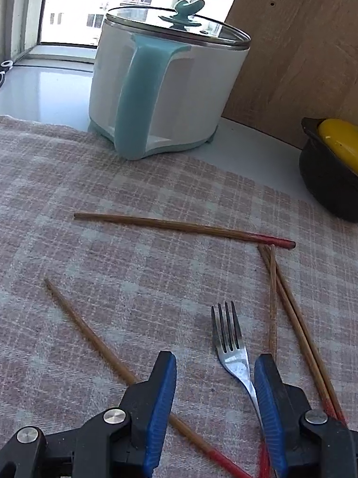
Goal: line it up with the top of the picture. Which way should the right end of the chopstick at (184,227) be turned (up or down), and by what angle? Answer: turn it up by 8 degrees
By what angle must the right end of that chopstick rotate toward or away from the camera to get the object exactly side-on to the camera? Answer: turn it toward the camera by 13 degrees
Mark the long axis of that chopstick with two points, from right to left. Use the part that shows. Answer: (295,245) and (73,214)
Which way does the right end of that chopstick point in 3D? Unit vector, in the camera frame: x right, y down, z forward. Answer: [0.98, 0.13, 0.18]
